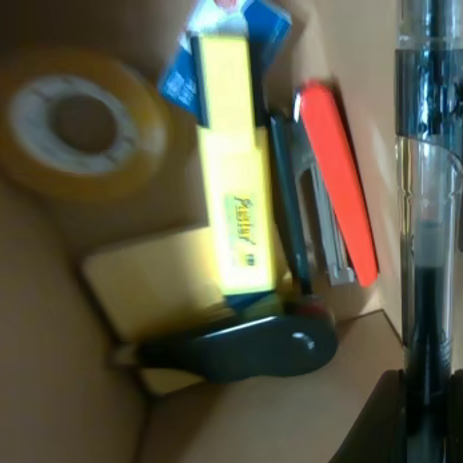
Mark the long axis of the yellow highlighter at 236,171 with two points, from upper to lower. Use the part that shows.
220,35 and 251,294
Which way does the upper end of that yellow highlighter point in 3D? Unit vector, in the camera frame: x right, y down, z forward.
[-0.11, -0.89, -0.45]
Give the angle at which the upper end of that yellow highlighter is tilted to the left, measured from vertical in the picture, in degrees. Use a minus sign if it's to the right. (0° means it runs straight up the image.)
7
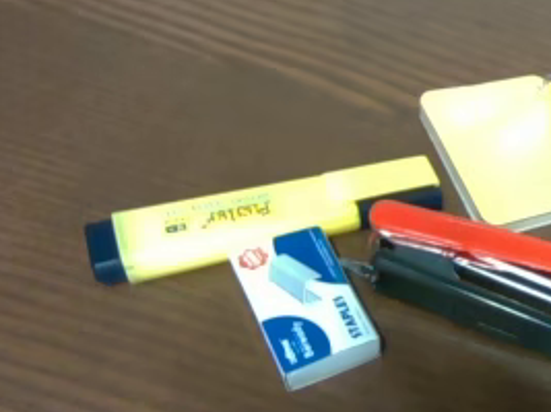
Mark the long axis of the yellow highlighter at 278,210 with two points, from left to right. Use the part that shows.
87,256 and 436,173
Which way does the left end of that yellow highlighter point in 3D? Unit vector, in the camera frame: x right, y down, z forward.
[-0.96, 0.26, -0.08]
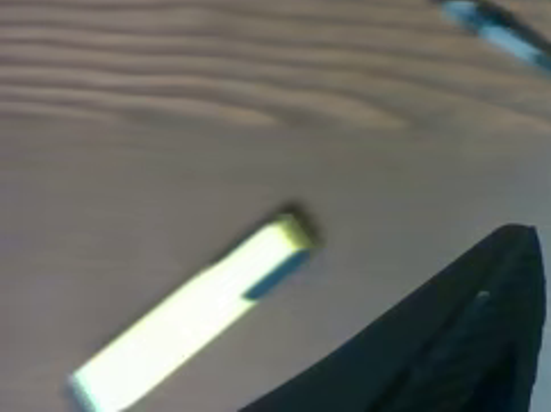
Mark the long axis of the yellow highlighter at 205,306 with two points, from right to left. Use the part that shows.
307,227 and 78,403
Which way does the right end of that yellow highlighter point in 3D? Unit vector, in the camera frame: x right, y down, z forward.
[0.65, -0.55, -0.52]
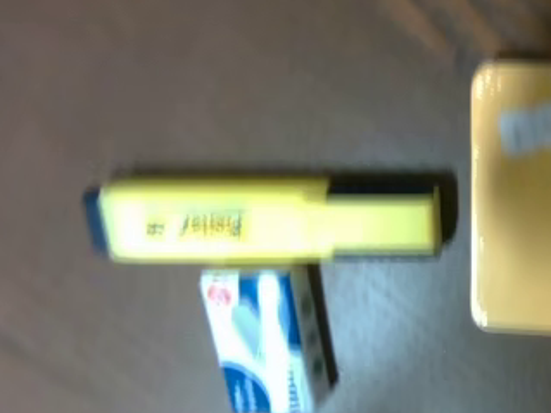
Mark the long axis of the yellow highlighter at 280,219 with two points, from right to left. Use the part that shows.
439,219 and 86,219
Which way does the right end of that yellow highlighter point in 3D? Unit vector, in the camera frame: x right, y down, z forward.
[0.88, -0.02, -0.48]
